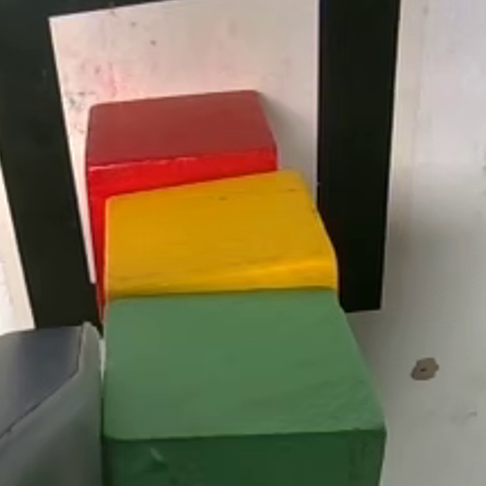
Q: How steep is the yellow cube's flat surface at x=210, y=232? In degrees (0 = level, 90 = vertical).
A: 87°
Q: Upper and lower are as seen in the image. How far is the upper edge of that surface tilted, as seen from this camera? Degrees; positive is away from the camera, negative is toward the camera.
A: 66
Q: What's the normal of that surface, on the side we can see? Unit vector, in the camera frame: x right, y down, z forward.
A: x=-0.06, y=-0.91, z=-0.41
